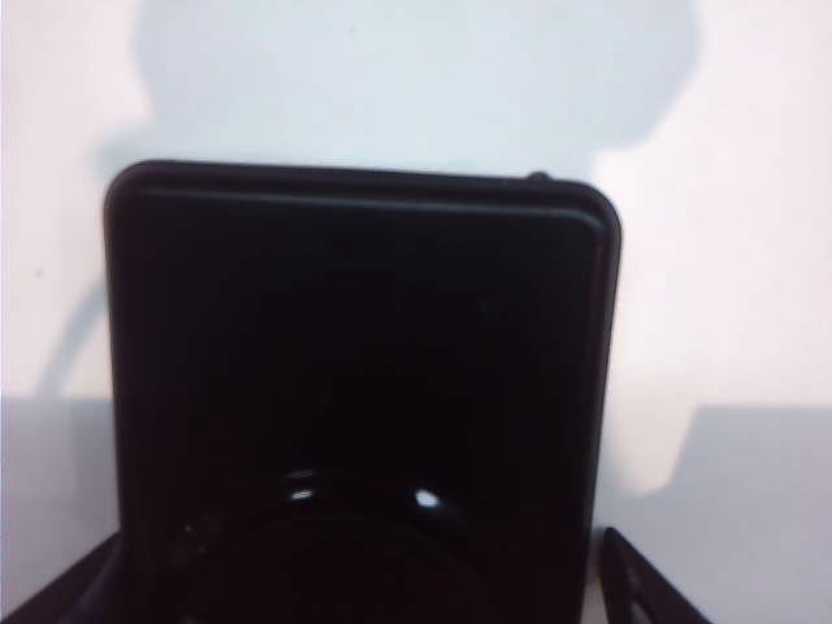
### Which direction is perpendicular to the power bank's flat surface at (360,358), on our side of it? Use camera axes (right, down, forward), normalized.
[-0.03, 0.17, -0.98]

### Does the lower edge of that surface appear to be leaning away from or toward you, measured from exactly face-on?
away

